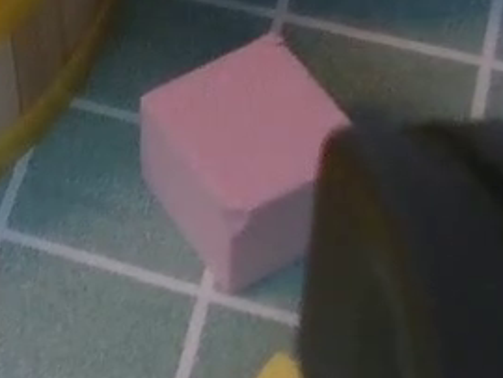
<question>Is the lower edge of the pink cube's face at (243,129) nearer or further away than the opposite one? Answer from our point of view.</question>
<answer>nearer</answer>
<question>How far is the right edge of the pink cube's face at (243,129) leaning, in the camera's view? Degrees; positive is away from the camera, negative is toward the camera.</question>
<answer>3</answer>
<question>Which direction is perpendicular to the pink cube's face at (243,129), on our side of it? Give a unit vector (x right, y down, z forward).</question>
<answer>[0.05, -0.50, -0.86]</answer>
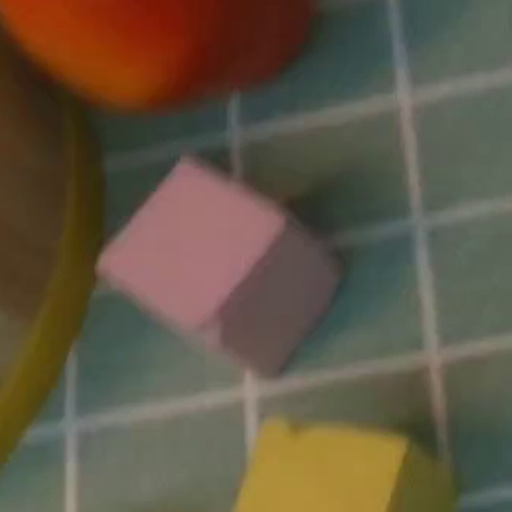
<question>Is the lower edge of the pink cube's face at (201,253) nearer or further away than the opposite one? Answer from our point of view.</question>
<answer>nearer</answer>
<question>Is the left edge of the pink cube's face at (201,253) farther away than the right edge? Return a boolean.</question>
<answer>true</answer>
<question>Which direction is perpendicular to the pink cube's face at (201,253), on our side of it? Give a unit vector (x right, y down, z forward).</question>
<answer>[-0.42, -0.47, -0.77]</answer>
